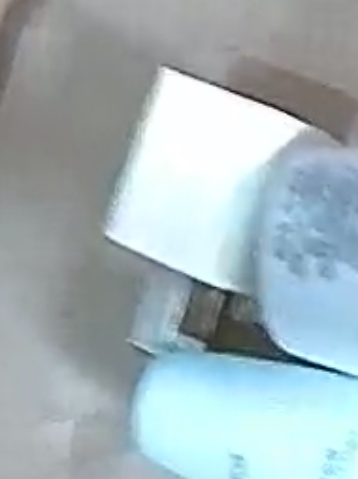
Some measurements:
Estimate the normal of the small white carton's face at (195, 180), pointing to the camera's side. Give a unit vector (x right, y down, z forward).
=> [-0.47, -0.08, -0.88]
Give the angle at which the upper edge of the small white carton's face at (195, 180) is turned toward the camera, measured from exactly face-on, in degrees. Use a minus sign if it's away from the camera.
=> -9
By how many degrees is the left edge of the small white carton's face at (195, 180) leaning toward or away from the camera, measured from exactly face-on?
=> 27° away from the camera
